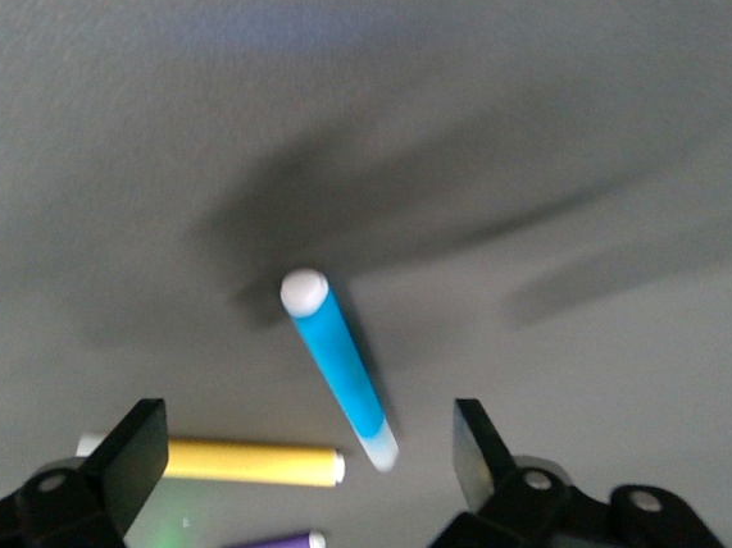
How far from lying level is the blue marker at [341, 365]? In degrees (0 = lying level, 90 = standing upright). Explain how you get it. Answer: Ends: lower [392, 468]; upper [294, 271]
Axis, upper to lower (right, down, forward): (0.22, 0.65, 0.73)
Up: (0.05, 0.74, -0.67)
Result: 0°
